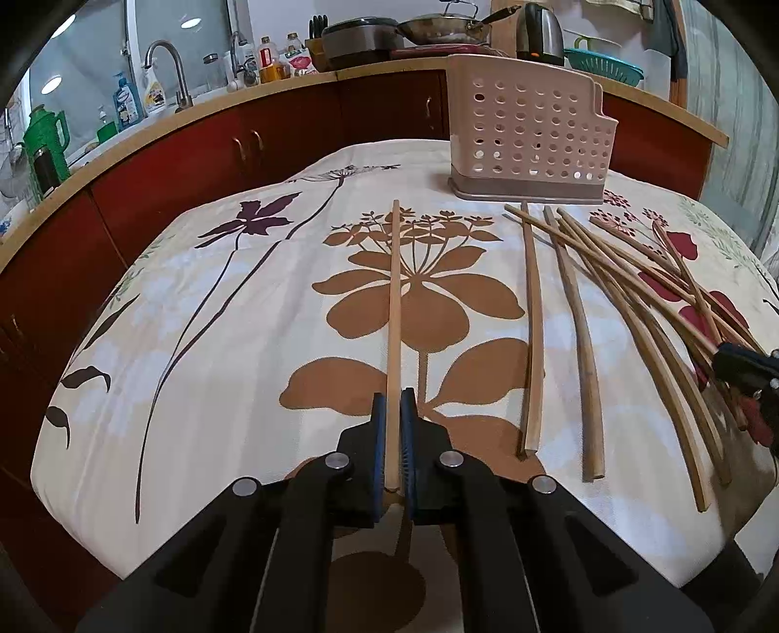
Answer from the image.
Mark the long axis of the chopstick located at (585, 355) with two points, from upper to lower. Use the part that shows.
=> (555, 234) and (593, 480)
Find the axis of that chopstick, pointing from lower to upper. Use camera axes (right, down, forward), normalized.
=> [0.26, -0.72, 0.64]
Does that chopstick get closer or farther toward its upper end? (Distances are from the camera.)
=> Farther.
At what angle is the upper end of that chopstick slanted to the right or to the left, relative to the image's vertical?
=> 9 degrees left.
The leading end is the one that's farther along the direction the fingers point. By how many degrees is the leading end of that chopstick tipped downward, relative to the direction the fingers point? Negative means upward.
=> -35
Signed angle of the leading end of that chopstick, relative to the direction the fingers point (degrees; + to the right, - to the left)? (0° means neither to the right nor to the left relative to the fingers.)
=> 18
